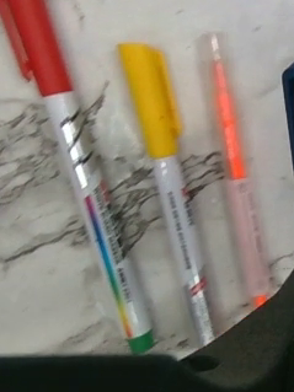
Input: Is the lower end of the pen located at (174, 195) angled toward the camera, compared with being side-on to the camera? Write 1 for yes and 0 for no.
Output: 0
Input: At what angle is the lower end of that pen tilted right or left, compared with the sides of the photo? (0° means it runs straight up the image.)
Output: 12 degrees right
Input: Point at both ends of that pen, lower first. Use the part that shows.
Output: (207, 343) and (140, 41)
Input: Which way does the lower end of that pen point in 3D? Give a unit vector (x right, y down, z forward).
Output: (0.21, 0.97, 0.13)
